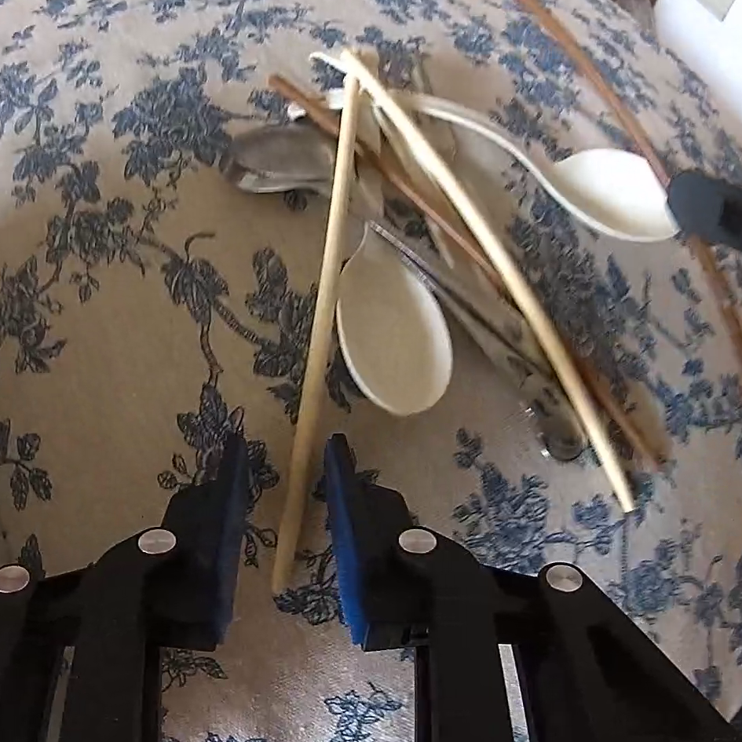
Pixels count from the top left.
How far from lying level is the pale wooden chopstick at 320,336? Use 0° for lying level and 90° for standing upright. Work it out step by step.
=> Ends: lower 279,594; upper 355,77
Axis, upper to lower (right, down, forward): (-0.11, 0.96, -0.25)
Up: (0.19, -0.34, -0.92)
Result: 7 degrees
